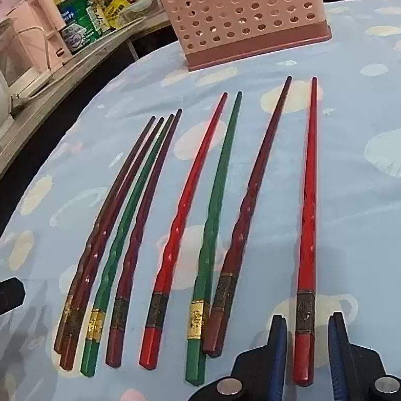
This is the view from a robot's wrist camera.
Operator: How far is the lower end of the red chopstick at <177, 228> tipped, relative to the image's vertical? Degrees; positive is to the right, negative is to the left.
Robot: -16
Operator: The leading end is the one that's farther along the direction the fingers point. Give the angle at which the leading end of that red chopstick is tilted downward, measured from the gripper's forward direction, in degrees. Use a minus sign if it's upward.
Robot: -41
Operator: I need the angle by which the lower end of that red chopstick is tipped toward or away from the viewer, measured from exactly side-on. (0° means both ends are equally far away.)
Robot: 42° toward
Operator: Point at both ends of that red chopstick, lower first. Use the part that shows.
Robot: <146, 369> and <226, 92>
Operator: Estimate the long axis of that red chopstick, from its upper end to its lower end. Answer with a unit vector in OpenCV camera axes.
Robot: (-0.21, 0.74, -0.64)
